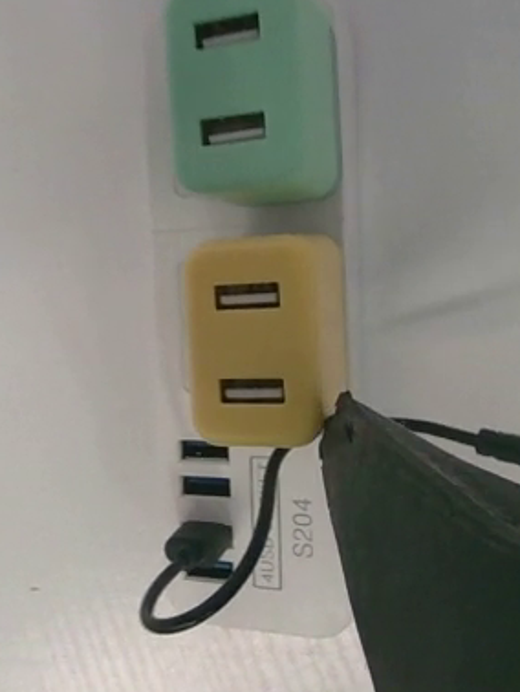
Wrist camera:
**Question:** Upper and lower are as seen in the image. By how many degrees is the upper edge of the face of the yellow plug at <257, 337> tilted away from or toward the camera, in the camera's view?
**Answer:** 7° toward.

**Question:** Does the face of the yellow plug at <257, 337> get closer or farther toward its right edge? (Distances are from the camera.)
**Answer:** Closer.

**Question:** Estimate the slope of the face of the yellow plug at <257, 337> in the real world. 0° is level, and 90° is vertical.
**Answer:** 3°.

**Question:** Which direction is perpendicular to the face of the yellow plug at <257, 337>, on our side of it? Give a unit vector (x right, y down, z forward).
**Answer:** x=-0.23, y=0.12, z=-0.97

